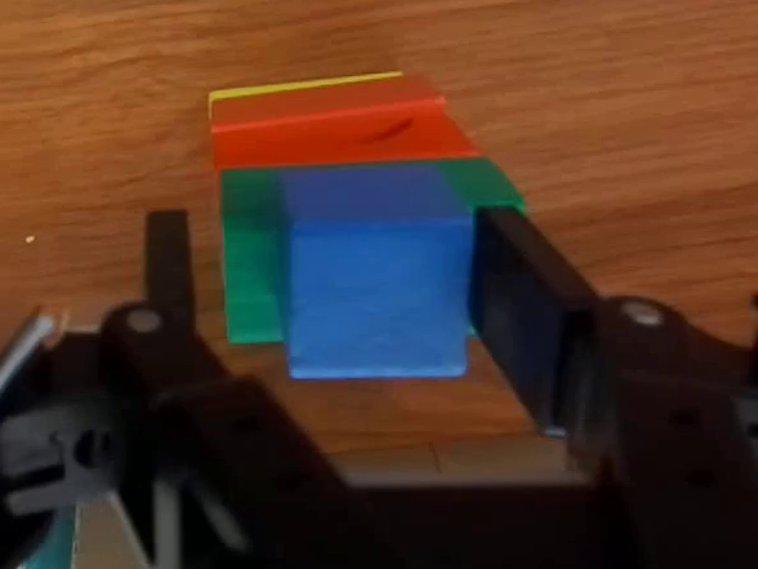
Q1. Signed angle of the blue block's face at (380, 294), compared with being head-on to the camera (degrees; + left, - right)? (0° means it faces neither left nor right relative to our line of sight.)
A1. -8

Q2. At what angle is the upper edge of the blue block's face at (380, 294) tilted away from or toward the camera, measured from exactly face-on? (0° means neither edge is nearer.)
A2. 24 degrees toward

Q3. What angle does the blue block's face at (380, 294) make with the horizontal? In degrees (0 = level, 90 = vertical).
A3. 2 degrees

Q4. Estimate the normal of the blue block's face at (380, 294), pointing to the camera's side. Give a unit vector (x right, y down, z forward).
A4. x=0.13, y=0.39, z=-0.91

